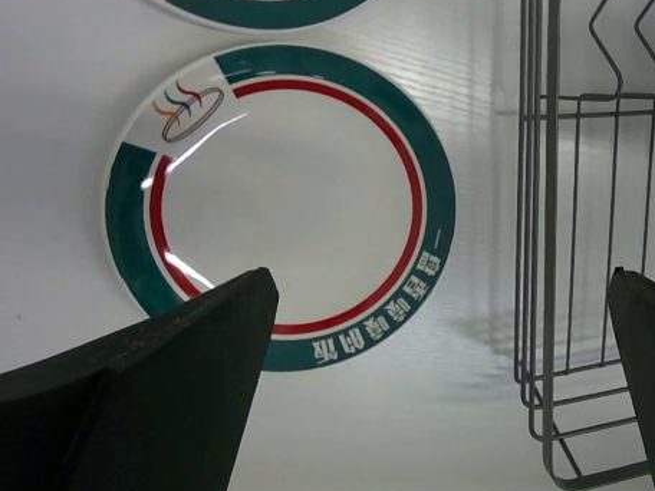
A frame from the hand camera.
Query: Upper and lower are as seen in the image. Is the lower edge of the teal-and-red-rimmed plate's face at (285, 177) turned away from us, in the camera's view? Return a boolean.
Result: True
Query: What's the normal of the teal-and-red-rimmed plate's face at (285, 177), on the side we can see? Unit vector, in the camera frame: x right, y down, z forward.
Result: (0.07, 0.32, -0.95)
